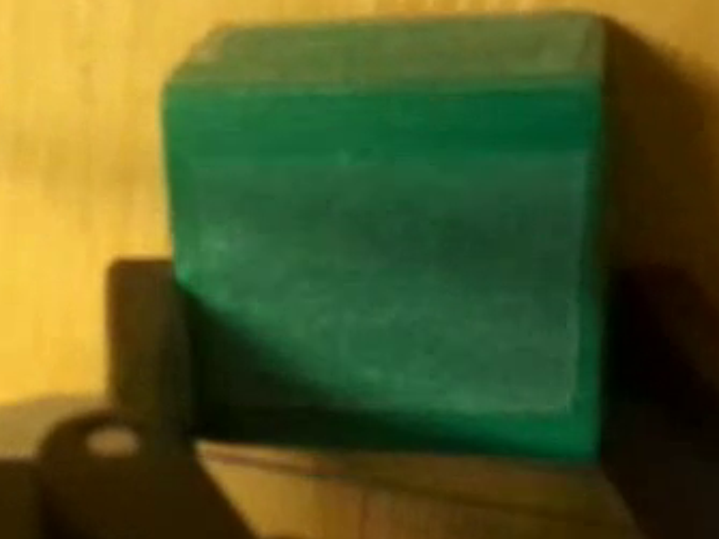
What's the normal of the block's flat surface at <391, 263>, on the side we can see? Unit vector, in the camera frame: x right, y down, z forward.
(-0.11, 0.23, -0.97)
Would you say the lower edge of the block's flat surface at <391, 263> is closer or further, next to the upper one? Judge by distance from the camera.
Further
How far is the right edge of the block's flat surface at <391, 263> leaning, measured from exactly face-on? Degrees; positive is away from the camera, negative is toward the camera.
-5
